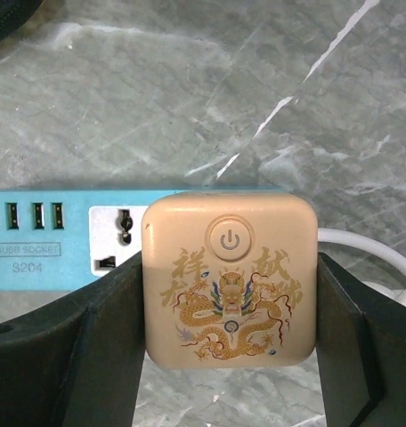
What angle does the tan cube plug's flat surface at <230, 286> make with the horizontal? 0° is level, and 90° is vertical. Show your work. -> Normal (right, down, forward): x=-0.07, y=0.08, z=-0.99
Up: x=-0.16, y=0.11, z=-0.98
Result: 5 degrees.
